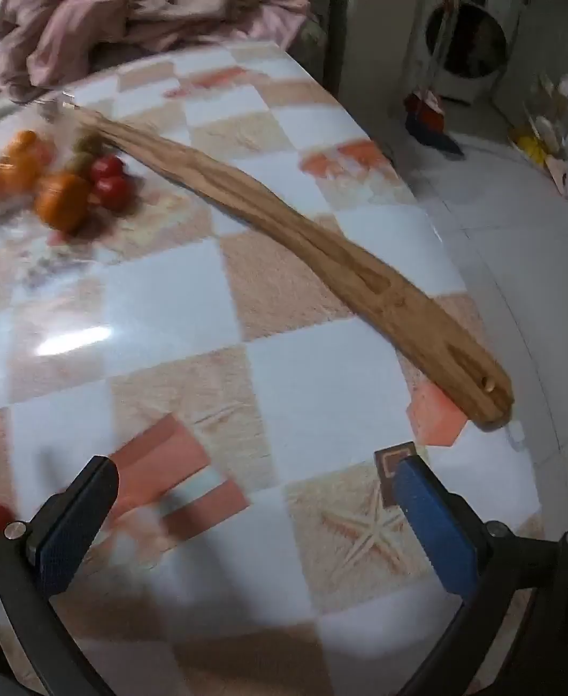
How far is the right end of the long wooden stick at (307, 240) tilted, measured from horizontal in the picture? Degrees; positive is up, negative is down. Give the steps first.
Ends: right (509, 419); left (72, 114)
Result: -35
